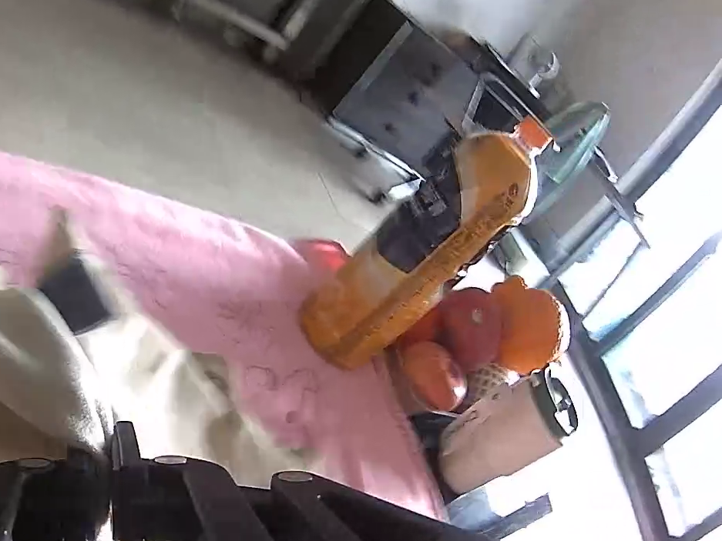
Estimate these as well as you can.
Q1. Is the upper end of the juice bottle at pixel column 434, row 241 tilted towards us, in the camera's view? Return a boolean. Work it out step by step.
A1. Ends: upper column 540, row 124; lower column 318, row 352
Axis, lower to upper (right, down, forward): (0.65, -0.64, -0.42)
Result: true

